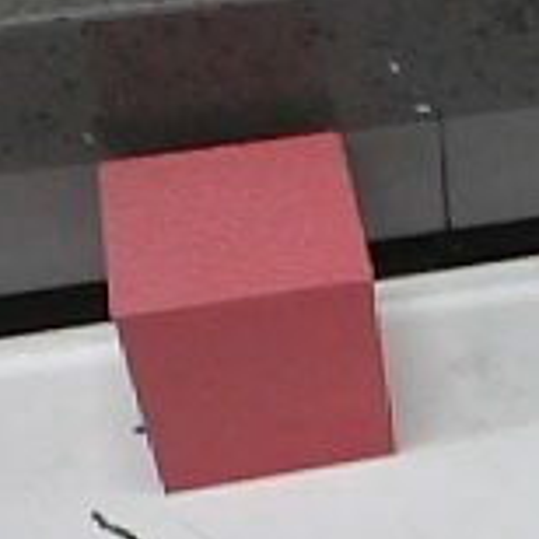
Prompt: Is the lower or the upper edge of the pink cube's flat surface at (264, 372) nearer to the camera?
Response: Upper.

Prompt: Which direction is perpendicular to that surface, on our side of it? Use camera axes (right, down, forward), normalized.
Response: [0.10, 0.63, -0.77]

